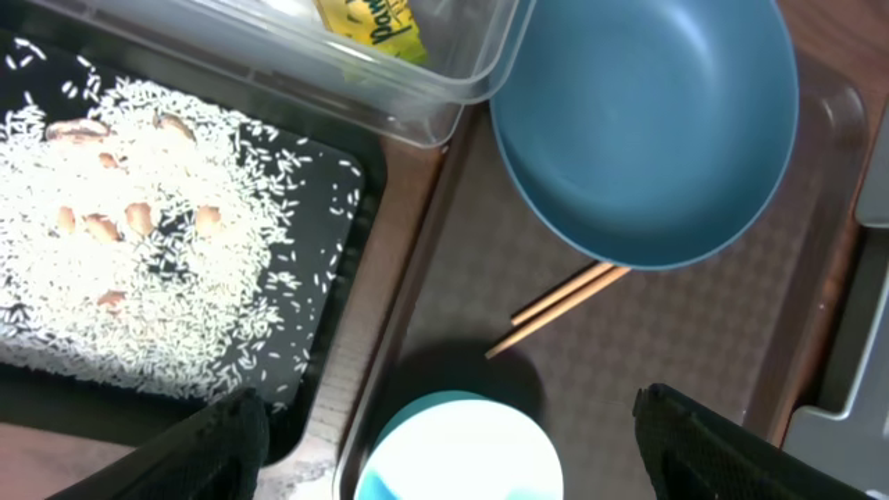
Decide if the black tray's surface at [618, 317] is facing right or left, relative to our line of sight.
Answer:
right
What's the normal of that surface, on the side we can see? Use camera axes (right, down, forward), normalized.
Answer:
[0.20, 0.05, -0.98]
